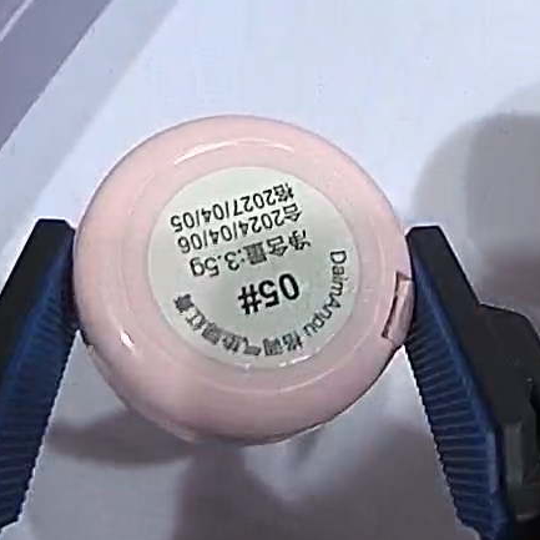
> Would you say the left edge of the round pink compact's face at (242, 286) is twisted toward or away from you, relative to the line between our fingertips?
Toward me.
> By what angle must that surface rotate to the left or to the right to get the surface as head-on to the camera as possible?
Turn it 10° to the left.
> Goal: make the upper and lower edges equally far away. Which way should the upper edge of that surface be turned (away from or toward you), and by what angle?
Turn it 12° toward me.
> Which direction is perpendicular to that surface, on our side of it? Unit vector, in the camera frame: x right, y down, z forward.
(0.21, -0.22, -0.95)
